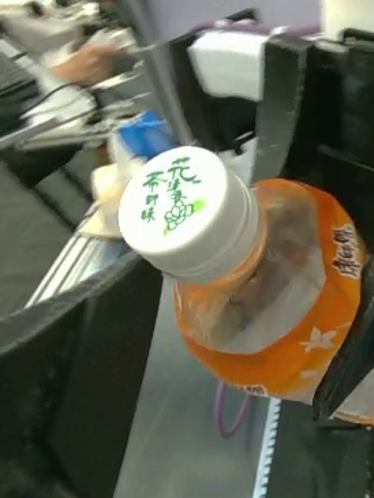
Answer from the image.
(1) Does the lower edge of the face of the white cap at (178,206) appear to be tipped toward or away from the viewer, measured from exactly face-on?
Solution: toward
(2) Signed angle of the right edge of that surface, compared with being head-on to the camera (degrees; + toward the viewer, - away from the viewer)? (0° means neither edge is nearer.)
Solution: 32
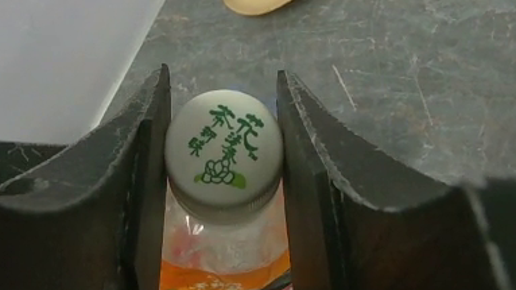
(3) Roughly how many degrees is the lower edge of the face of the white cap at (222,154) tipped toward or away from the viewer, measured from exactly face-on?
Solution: toward by 19 degrees
